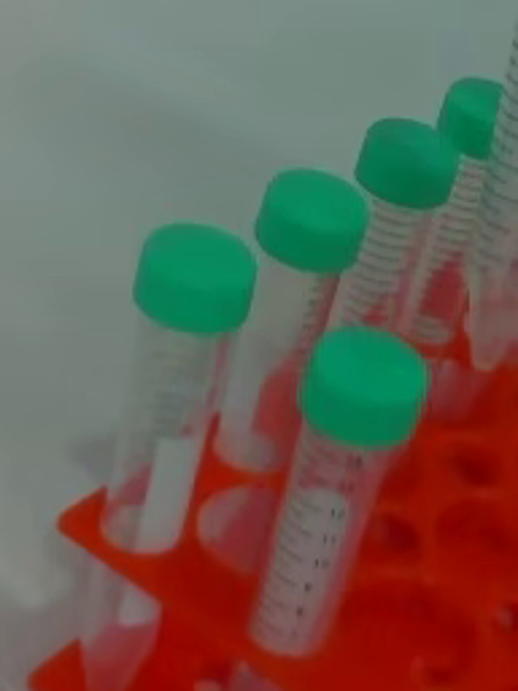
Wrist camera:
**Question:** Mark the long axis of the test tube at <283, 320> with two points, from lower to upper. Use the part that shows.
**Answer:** <240, 468> and <326, 173>

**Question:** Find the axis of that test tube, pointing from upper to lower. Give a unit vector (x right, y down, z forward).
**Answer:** x=-0.21, y=0.76, z=0.61

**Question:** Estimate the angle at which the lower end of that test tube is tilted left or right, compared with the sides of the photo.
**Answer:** 16 degrees left

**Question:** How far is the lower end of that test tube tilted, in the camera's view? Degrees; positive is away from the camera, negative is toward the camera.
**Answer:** 37

